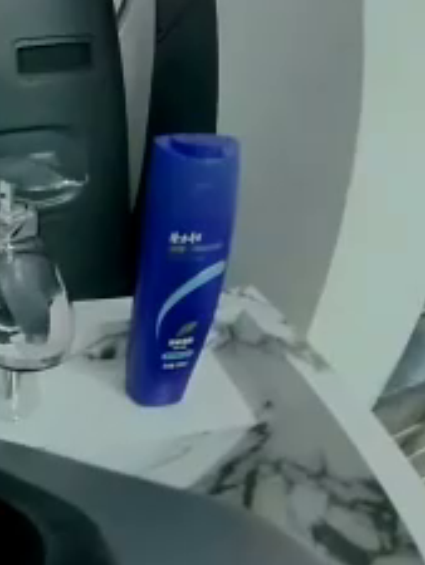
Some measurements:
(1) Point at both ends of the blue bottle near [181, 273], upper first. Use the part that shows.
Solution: [201, 134] and [144, 406]
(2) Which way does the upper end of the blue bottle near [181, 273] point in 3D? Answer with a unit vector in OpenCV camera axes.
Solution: (0.22, -0.87, -0.43)
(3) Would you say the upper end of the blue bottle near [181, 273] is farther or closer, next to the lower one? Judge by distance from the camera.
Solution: closer
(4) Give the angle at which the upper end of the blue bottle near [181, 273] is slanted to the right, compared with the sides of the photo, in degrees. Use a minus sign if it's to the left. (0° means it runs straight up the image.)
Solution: 12
